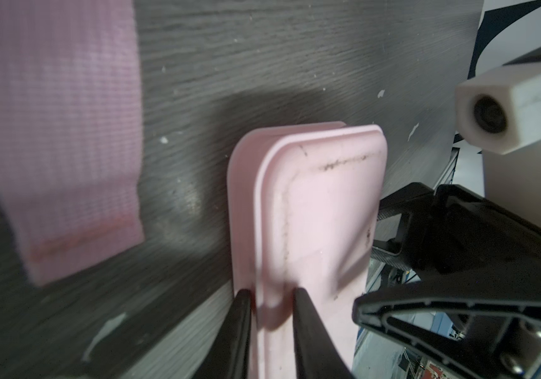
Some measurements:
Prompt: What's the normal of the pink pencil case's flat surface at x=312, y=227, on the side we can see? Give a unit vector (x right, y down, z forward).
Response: x=0.62, y=0.25, z=-0.75

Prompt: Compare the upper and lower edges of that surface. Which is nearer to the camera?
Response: upper

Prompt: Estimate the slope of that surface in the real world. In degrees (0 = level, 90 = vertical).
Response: 6 deg

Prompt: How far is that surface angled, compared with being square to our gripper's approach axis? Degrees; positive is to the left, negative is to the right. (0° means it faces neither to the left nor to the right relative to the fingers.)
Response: -37

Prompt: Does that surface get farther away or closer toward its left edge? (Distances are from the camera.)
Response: closer

